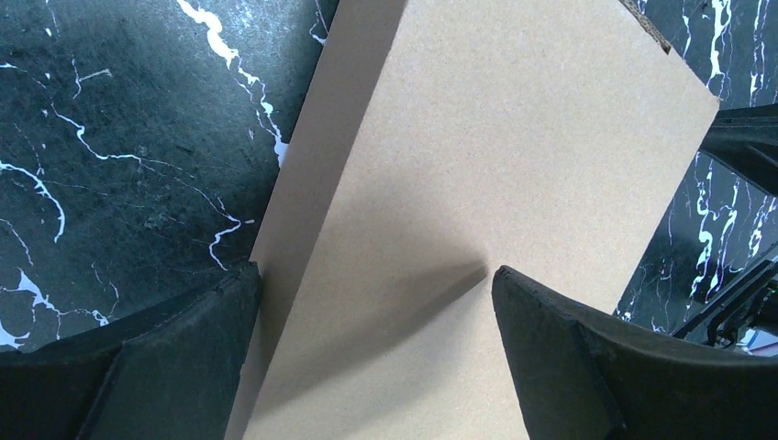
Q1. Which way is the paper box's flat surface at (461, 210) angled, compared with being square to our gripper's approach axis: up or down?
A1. Up

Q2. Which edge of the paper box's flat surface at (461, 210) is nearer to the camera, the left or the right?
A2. The left edge

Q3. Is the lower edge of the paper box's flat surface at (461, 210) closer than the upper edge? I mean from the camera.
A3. No

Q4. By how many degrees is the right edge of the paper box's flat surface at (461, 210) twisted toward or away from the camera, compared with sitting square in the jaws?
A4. 26 deg away from the camera

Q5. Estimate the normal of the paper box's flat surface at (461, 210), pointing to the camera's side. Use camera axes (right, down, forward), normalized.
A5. (0.46, 0.31, -0.83)

